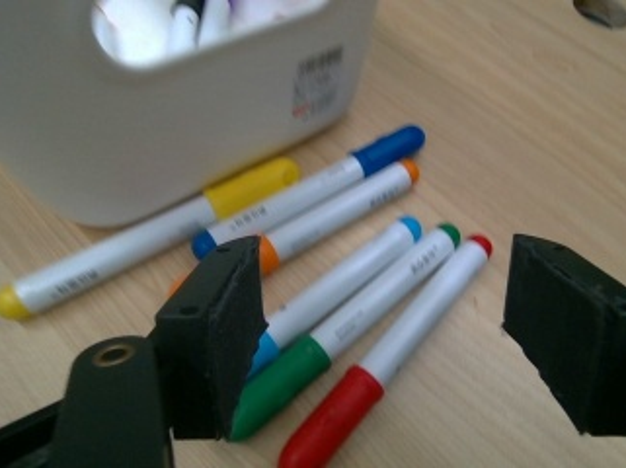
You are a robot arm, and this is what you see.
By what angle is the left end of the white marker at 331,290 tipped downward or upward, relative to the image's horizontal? Downward by 39 degrees.
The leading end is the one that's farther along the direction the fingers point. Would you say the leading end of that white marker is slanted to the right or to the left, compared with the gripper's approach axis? To the right.
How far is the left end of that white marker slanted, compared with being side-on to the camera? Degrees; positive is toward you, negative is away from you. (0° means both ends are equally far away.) 19
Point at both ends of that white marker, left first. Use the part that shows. 241,363 and 417,221
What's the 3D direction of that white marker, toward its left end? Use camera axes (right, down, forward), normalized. [-0.76, 0.55, -0.35]
